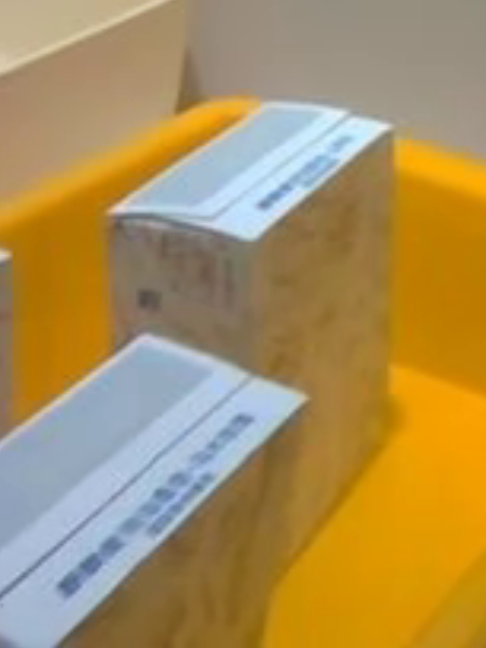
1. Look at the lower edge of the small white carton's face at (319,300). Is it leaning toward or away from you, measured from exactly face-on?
away
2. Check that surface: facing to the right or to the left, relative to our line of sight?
right
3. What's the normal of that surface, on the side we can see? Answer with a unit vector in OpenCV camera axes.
x=0.85, y=0.24, z=-0.47
